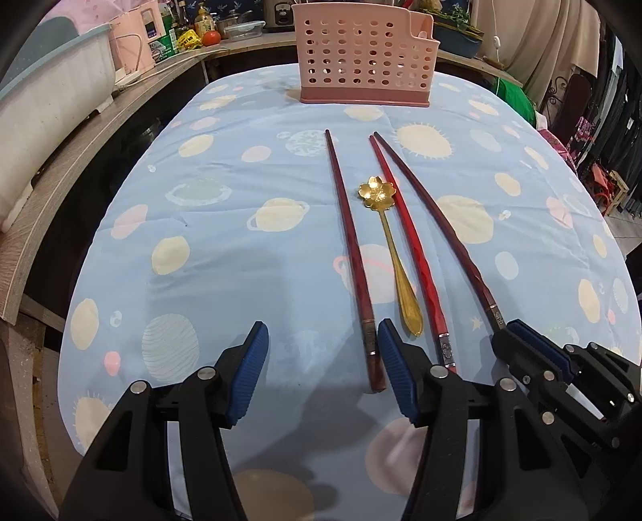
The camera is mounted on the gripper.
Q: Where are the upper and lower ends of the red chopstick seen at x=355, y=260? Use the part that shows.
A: x=326, y=129 and x=378, y=392
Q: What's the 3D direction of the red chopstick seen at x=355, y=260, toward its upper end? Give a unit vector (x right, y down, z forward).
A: [-0.10, -0.85, 0.51]
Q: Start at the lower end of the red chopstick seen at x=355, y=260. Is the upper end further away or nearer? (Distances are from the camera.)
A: Further away
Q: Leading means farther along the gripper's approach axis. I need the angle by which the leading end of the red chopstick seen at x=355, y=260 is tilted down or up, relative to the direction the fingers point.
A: 43° up
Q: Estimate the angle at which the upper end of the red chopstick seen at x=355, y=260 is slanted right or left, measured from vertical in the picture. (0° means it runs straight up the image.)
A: 11° left
